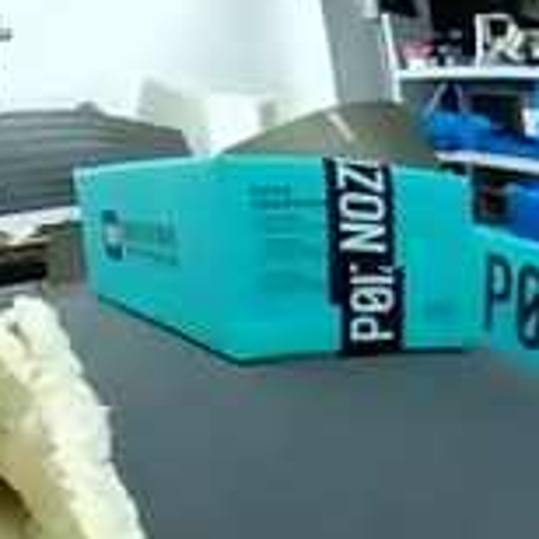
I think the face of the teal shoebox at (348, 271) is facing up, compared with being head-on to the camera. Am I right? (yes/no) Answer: No.
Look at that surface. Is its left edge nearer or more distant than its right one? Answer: Nearer.
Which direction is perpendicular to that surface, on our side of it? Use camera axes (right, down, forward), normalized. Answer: [0.50, 0.11, -0.86]
